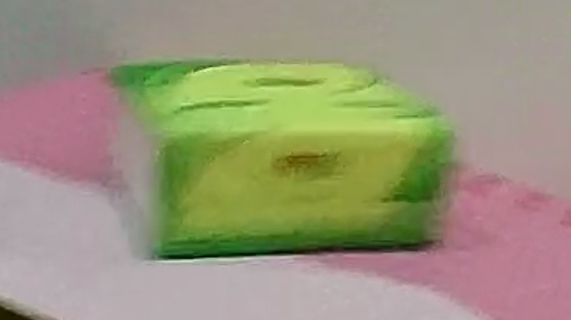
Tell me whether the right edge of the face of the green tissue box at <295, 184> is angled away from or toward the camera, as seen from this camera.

Away from the camera.

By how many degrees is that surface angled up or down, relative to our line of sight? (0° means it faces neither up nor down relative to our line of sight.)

23 deg down.

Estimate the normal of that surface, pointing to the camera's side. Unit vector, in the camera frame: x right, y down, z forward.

x=0.32, y=0.35, z=-0.88

